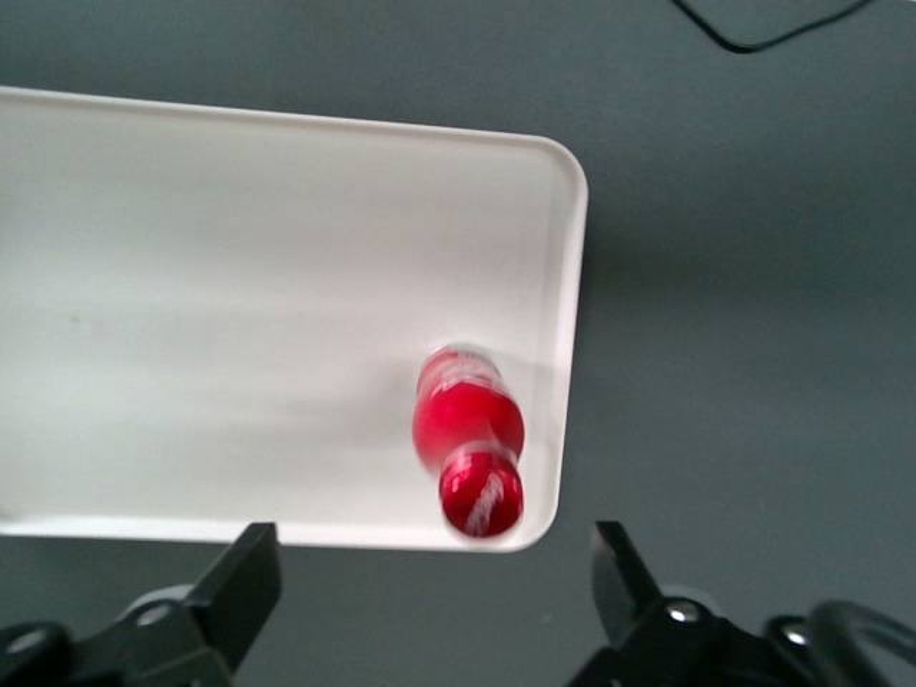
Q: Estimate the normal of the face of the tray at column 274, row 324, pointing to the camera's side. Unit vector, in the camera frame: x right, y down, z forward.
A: [0.08, 0.13, -0.99]
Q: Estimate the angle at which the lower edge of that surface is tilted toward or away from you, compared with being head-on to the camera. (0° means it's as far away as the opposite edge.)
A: away by 6 deg
